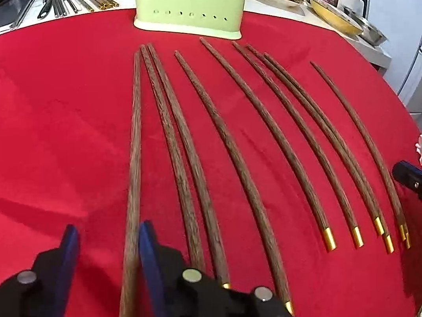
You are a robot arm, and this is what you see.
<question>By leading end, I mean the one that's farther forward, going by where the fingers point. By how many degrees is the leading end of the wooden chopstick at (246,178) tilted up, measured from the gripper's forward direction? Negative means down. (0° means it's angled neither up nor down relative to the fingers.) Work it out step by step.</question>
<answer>Ends: upper (175,52); lower (287,316)
Axis, lower to upper (right, down, forward): x=-0.34, y=-0.80, z=0.50
Fingers: x=-0.42, y=-0.21, z=0.89
Result: 41</answer>
